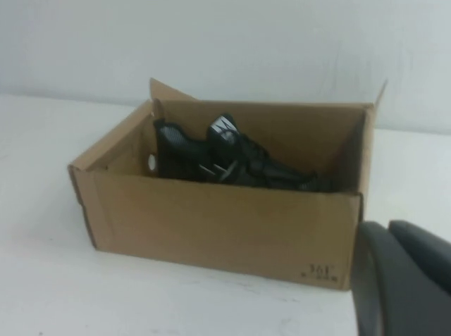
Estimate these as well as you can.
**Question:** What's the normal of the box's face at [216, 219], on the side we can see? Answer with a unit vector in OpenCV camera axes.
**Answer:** x=-0.30, y=0.54, z=-0.79

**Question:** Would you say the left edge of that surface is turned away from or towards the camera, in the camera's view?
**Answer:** away

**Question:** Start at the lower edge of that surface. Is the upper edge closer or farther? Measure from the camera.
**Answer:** closer

